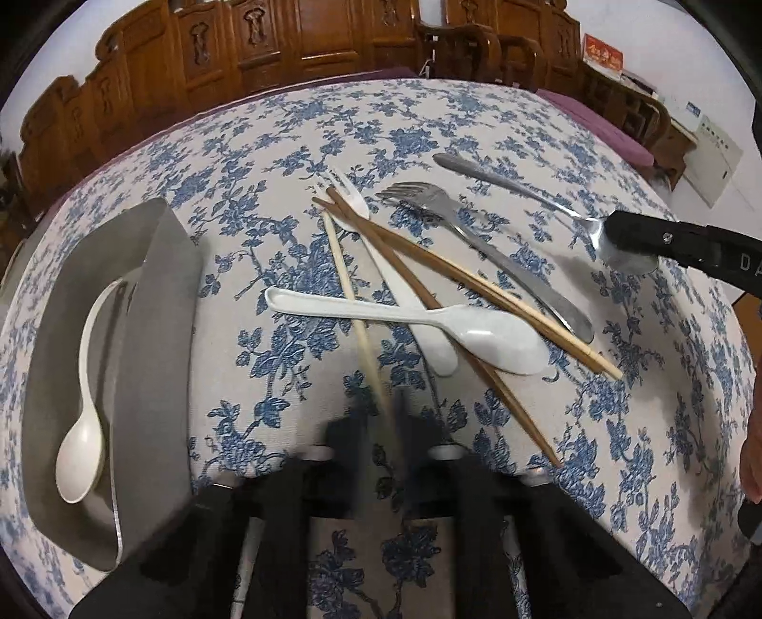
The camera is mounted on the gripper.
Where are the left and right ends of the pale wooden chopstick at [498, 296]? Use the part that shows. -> [366, 226] and [620, 379]
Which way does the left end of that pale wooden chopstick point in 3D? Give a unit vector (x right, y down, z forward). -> [-0.79, -0.50, 0.35]
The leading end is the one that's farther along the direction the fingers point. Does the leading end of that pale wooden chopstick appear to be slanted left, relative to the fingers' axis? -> yes
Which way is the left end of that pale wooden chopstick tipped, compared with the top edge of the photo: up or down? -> up
